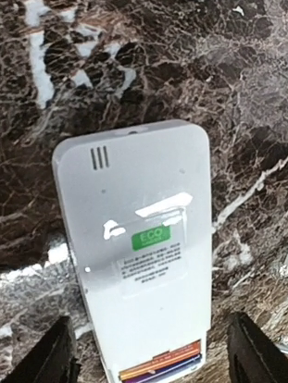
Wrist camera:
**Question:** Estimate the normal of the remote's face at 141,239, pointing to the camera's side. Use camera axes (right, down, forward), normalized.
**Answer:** (0.39, 0.32, -0.86)

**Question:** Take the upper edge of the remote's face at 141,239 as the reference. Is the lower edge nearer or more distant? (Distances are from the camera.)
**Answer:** More distant.

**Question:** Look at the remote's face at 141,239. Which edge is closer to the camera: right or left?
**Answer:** The left edge.

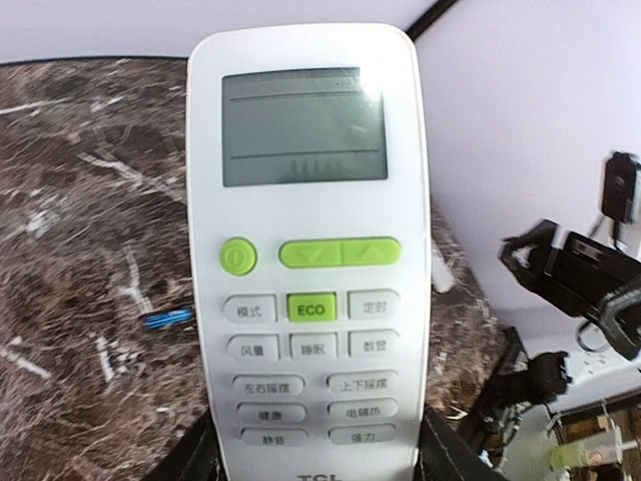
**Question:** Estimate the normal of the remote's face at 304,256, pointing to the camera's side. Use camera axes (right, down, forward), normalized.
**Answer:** (0.05, 0.09, -0.99)

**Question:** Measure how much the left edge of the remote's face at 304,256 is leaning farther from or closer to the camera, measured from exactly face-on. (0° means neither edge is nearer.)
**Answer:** 0 deg.

